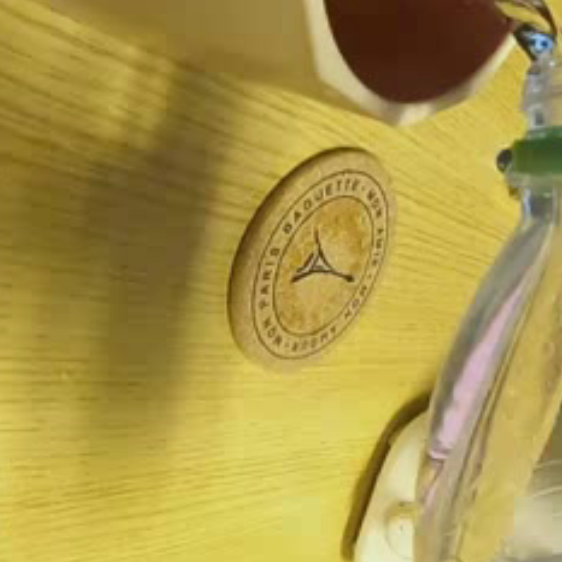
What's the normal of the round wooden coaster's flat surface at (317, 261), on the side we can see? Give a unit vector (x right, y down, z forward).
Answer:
(0.73, 0.22, -0.65)
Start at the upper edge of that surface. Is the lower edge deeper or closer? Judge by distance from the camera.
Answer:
Deeper.
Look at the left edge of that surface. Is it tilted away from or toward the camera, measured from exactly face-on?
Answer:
Toward the camera.
